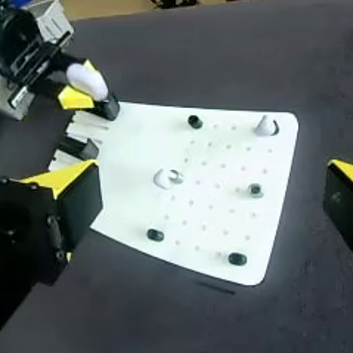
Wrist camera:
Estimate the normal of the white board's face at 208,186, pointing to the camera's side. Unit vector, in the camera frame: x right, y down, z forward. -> (-0.46, -0.33, -0.82)
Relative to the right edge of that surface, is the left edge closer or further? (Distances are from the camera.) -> Further
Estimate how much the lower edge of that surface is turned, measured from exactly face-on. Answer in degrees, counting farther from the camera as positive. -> -19
